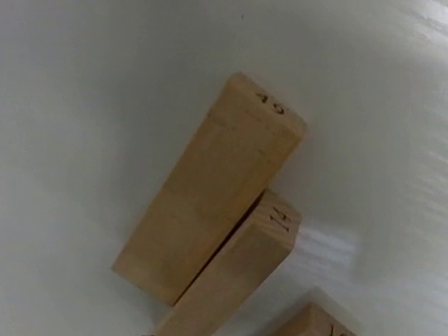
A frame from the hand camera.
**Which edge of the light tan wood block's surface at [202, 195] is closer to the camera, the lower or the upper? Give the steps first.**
Normal (right, down, forward): (-0.24, 0.34, -0.91)
Result: The upper edge.

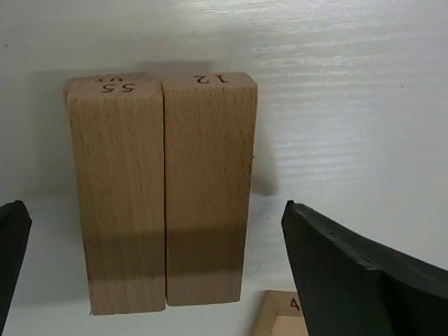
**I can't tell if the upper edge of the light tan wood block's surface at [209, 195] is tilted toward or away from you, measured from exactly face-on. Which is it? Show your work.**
Normal (right, down, forward): (0.17, 0.46, -0.87)
Result: Toward me.

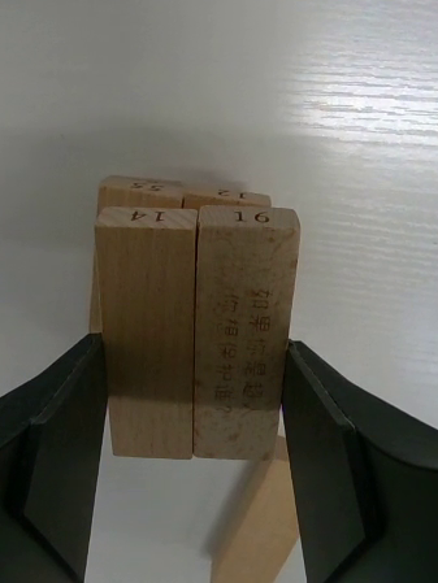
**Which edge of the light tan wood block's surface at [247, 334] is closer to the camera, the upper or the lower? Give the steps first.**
Normal (right, down, forward): (-0.02, 0.45, -0.89)
Result: The upper edge.

